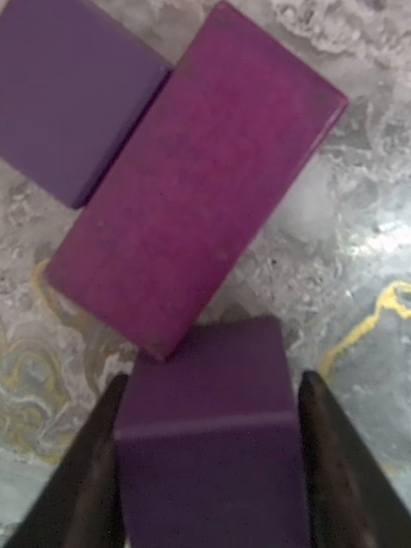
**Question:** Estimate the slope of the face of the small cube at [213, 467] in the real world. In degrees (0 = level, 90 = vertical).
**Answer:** 3 deg.

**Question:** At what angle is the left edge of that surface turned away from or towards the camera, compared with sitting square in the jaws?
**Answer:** 1 deg away.

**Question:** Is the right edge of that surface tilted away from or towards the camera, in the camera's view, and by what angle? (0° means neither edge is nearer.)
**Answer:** 2 deg towards.

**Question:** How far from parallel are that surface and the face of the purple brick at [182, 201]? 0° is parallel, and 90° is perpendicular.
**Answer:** 3 deg.

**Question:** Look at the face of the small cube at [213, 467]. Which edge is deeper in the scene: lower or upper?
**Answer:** Lower.

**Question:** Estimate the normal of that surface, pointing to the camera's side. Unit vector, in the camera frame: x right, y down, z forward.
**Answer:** (-0.05, 0.36, -0.93)

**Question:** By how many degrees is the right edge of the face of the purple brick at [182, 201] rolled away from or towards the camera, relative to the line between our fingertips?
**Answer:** 1 deg towards.

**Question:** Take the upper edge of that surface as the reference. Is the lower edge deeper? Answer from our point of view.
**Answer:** Yep.

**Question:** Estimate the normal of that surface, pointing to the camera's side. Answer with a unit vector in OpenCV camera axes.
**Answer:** (-0.05, 0.42, -0.91)

